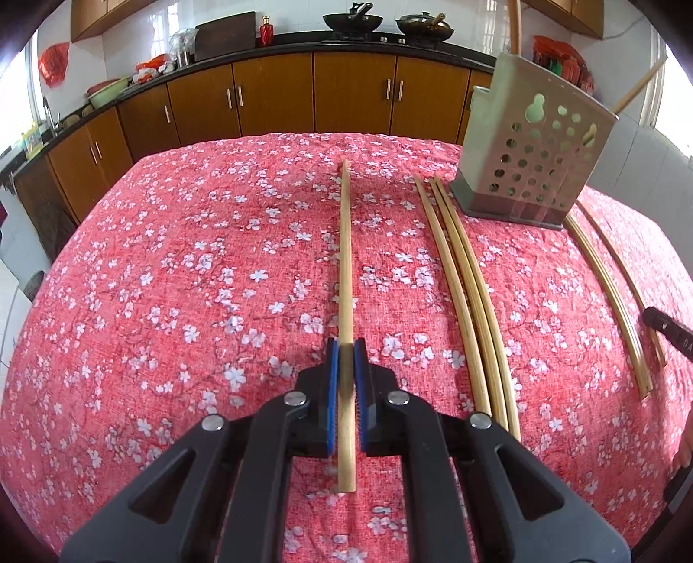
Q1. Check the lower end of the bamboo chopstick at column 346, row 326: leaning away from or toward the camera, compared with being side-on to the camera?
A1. Toward the camera.

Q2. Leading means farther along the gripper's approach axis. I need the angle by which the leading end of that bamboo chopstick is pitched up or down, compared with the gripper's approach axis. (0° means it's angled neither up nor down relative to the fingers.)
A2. 36 degrees up.

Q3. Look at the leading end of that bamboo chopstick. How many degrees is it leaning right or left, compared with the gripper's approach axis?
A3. 0 degrees.

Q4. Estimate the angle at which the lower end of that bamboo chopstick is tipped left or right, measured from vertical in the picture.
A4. 0 degrees.

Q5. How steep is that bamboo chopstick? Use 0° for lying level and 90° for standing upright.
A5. 0 degrees.

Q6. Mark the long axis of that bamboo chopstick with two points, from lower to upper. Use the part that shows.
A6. column 346, row 492 and column 345, row 159

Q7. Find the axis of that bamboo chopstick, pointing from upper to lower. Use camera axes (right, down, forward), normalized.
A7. [0.01, 0.78, -0.62]

